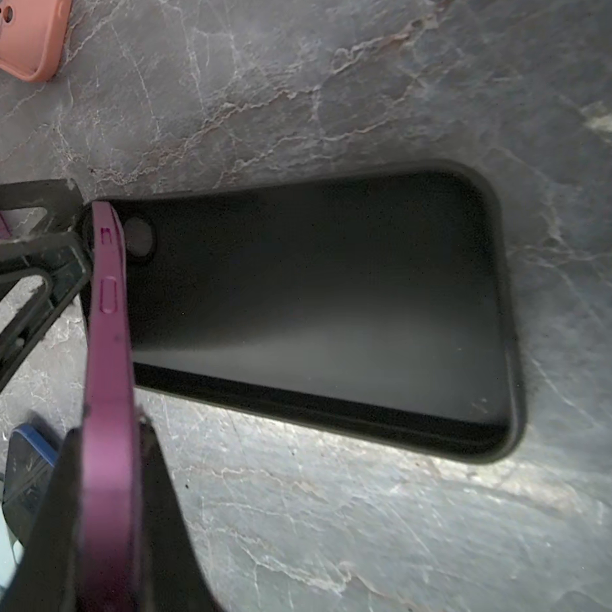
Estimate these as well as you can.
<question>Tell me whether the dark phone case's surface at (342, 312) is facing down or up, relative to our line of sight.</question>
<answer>down</answer>
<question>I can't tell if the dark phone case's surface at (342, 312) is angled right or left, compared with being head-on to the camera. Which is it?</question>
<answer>left</answer>
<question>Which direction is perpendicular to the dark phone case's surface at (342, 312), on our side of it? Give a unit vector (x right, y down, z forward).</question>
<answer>(-0.31, 0.28, -0.91)</answer>
